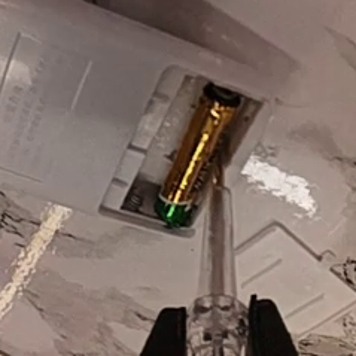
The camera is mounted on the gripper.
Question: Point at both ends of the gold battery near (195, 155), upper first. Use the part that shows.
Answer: (225, 89) and (165, 222)

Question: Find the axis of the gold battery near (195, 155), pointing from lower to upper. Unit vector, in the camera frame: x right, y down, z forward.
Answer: [0.36, -0.81, -0.45]

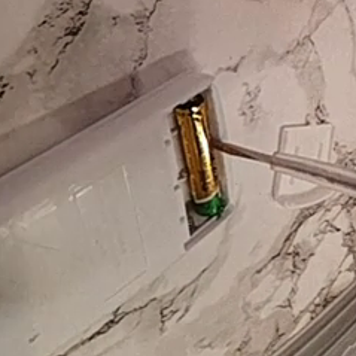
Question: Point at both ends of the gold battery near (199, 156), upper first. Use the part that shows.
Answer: (187, 97) and (210, 216)

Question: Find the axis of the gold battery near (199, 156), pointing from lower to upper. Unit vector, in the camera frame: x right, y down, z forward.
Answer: [-0.19, -0.84, -0.50]

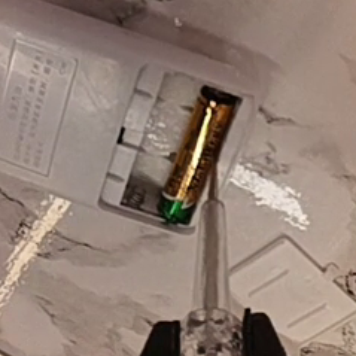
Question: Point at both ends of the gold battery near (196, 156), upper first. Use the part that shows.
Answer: (222, 91) and (170, 222)

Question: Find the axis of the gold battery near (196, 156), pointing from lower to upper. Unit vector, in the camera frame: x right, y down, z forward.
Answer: [0.31, -0.80, -0.51]

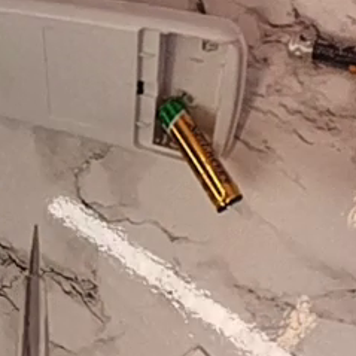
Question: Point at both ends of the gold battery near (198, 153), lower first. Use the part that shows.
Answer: (231, 205) and (164, 103)

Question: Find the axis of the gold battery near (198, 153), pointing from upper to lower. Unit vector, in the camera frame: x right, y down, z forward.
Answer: [0.55, 0.84, -0.02]

